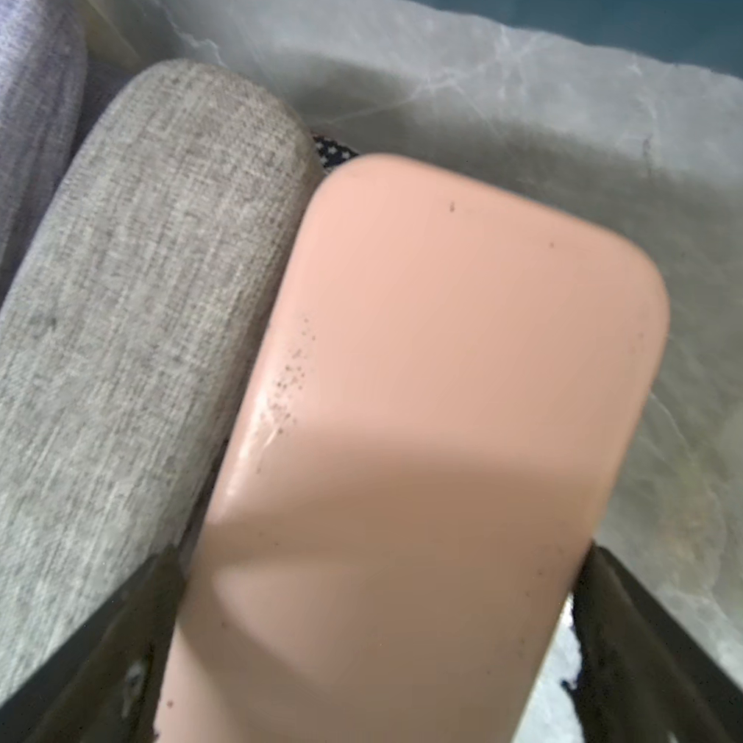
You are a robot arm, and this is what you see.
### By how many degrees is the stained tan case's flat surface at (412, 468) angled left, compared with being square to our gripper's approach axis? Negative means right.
4

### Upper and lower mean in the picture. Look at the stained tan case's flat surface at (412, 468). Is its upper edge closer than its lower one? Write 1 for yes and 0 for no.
1

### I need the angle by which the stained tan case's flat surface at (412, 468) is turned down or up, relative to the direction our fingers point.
up by 28°

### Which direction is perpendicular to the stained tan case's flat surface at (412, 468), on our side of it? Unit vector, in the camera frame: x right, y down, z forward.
x=-0.06, y=0.11, z=-0.99

